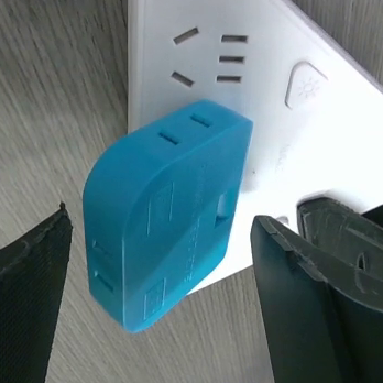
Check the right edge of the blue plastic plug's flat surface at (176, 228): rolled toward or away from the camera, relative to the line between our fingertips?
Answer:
Away from the camera
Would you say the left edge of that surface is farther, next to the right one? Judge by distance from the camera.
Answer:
No
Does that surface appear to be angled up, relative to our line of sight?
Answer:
No
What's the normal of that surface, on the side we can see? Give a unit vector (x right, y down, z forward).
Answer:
[0.74, 0.46, -0.49]
